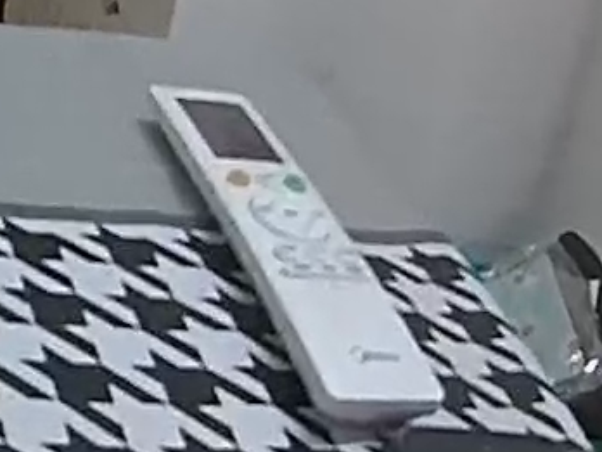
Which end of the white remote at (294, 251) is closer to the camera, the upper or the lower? Lower.
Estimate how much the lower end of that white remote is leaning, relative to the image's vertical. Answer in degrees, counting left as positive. -32
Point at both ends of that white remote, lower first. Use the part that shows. (399, 439) and (173, 72)
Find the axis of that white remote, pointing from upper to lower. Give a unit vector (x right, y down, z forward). [0.41, 0.56, -0.71]
